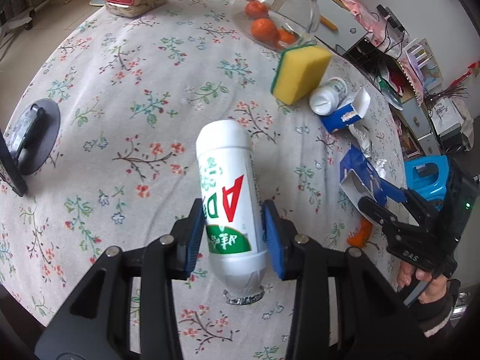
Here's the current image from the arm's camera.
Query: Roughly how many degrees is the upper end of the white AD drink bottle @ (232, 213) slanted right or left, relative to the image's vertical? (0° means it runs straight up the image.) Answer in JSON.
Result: {"direction": "left", "degrees": 7}
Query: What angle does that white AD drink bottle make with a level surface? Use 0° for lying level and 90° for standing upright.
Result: 3°
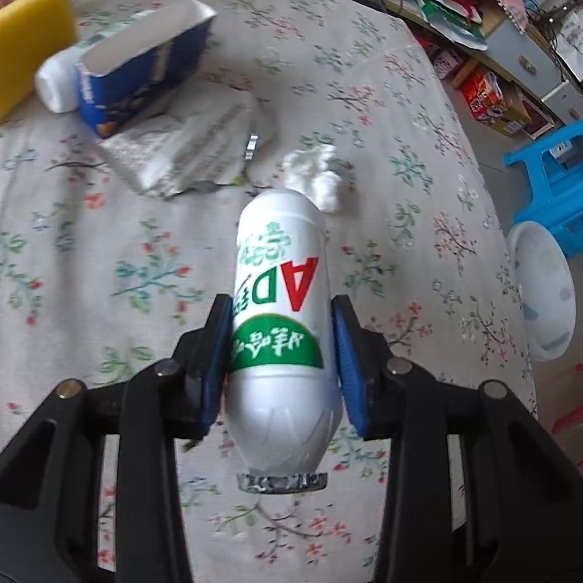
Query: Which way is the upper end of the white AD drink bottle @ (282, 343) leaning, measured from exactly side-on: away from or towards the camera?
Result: away
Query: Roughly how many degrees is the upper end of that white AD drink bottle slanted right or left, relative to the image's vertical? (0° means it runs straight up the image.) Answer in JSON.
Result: {"direction": "right", "degrees": 1}
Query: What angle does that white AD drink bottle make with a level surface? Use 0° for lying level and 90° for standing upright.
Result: 11°
